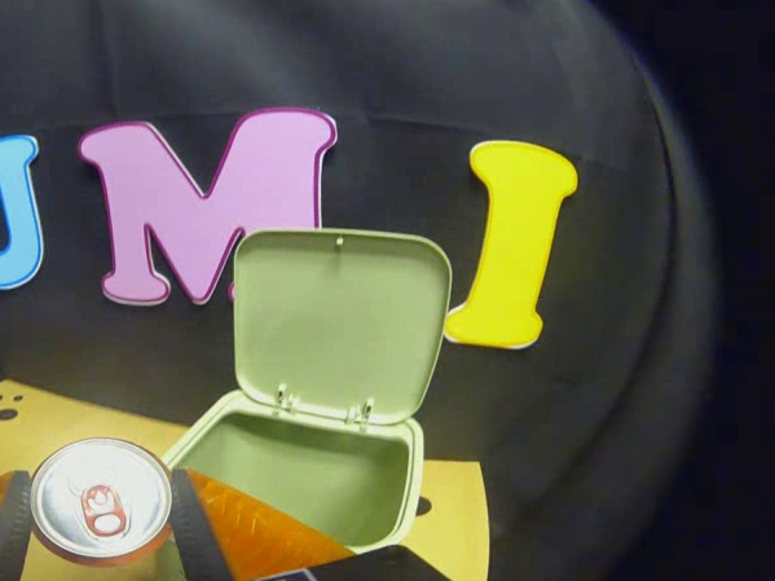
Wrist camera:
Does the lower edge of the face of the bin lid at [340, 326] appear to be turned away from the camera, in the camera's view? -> yes
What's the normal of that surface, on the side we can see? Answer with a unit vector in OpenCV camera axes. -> (0.00, 0.31, -0.95)
